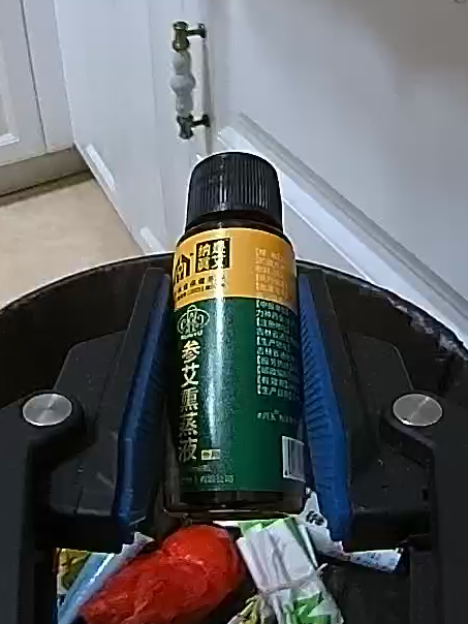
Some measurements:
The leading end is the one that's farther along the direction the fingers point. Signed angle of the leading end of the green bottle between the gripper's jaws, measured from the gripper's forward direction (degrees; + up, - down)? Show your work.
Ends: upper <240, 152>; lower <234, 518>
Axis, lower to upper (right, down, forward): [0.02, -0.90, 0.43]
Fingers: [0.00, -0.52, 0.86]
Result: 34
